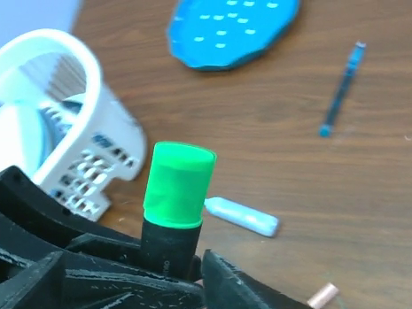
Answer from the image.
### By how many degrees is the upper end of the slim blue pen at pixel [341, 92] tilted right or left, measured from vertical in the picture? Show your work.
Ends: upper [362, 42]; lower [323, 136]
Result: Right by 23 degrees

